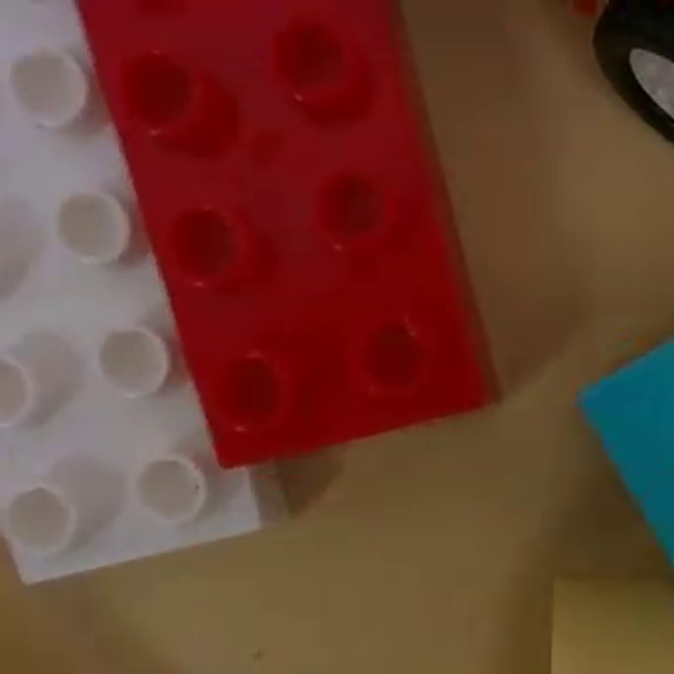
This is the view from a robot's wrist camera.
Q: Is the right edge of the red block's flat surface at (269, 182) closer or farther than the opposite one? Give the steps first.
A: Normal (right, down, forward): x=-0.28, y=-0.03, z=-0.96
Result: closer
